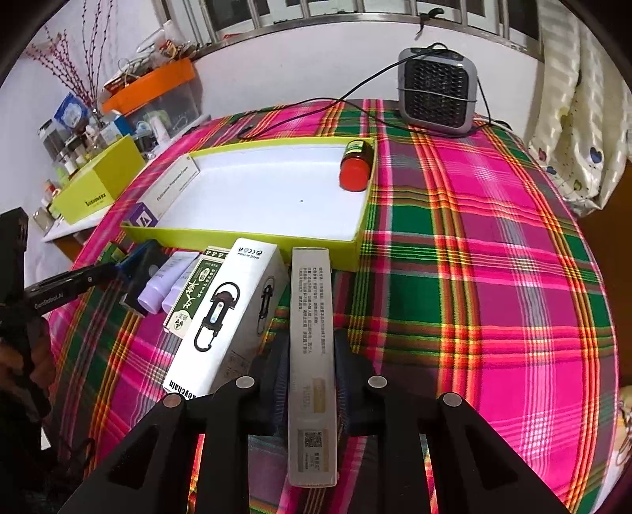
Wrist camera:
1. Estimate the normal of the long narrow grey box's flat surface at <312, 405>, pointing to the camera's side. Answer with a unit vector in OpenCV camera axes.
[-0.01, -0.60, -0.80]
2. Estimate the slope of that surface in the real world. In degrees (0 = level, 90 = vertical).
9°
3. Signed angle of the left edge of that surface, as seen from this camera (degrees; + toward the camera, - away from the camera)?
-1
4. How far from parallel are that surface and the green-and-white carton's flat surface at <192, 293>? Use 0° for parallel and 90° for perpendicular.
10°
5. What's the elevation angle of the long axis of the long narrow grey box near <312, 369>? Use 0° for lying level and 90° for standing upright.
1°
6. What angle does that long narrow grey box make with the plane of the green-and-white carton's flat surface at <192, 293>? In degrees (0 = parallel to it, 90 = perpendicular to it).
1°
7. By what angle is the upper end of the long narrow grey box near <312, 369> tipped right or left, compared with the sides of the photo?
1° left
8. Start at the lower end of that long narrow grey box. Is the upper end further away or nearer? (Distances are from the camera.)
Further away
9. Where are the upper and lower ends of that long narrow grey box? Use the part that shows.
<311, 247> and <313, 488>
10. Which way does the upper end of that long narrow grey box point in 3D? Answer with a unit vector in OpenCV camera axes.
[-0.02, -0.80, 0.60]
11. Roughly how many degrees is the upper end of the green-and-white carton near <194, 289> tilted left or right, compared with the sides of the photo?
28° right
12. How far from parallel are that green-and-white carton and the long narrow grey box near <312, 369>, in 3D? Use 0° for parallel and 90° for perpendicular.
18°
